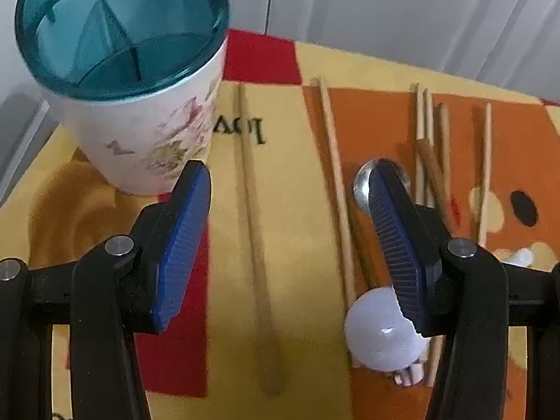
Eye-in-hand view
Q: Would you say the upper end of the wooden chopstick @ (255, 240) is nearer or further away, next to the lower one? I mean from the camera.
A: Further away.
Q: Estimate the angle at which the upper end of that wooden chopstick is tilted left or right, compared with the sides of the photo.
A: Left by 6 degrees.
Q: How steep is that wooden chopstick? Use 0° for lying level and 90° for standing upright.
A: 0 degrees.
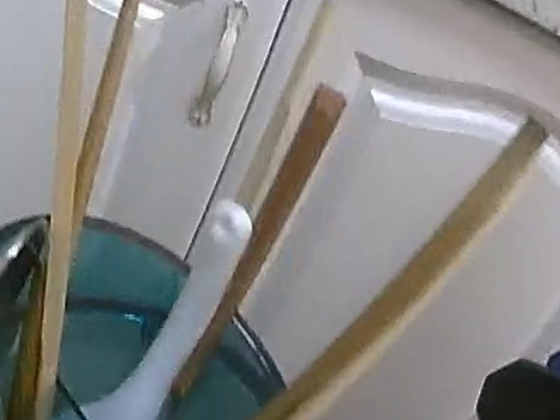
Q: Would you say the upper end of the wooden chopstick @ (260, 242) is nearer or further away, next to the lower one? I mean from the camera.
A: Nearer.
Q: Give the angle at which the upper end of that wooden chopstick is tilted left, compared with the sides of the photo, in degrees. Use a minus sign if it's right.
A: -27
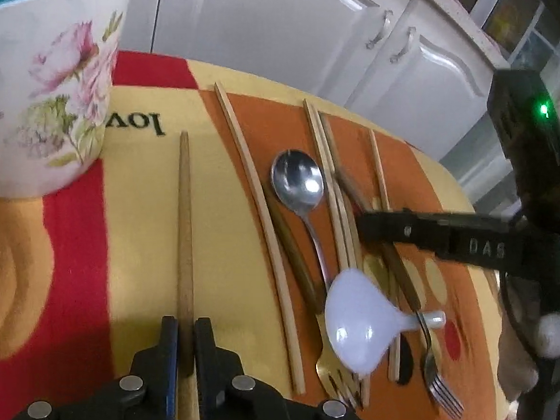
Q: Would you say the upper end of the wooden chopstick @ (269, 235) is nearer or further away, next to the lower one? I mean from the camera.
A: Further away.
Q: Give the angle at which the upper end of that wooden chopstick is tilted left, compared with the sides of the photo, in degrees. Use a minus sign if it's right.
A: 15
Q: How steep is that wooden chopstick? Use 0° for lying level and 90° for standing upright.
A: 1 degree.
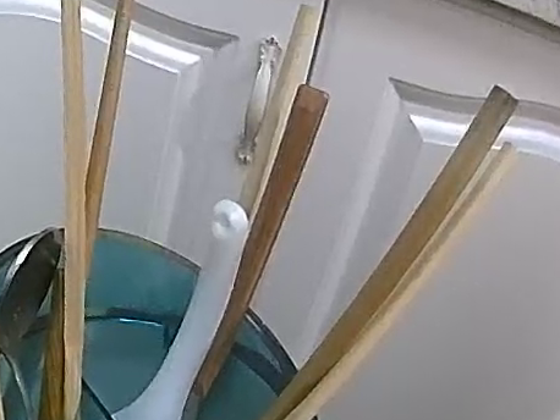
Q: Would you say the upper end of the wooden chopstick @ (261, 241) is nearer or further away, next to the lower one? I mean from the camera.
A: Nearer.
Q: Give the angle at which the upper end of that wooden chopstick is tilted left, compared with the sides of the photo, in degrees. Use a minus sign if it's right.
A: -20
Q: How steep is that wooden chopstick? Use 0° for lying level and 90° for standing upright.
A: 72 degrees.
